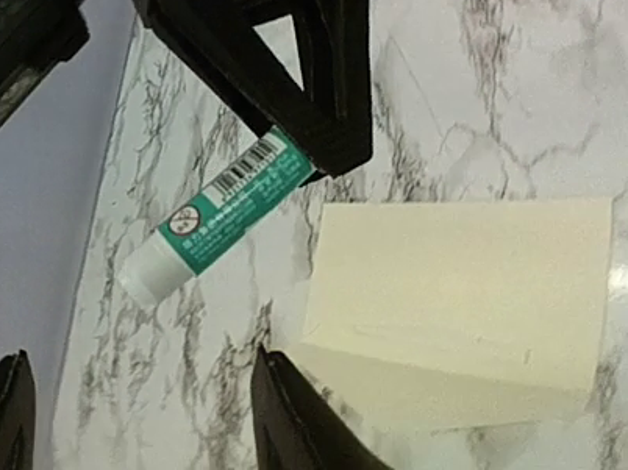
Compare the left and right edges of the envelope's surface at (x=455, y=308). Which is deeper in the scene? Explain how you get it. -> Normal (right, down, forward): (-0.60, -0.15, -0.79)
Result: Left
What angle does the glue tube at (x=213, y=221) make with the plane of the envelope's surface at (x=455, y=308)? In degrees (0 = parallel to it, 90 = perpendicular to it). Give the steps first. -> Ends: left (x=127, y=292); right (x=298, y=148)
Axis, right to left (right, down, forward): (-0.72, 0.66, -0.20)
Other normal: (-0.60, -0.15, -0.79)
Result: 30°
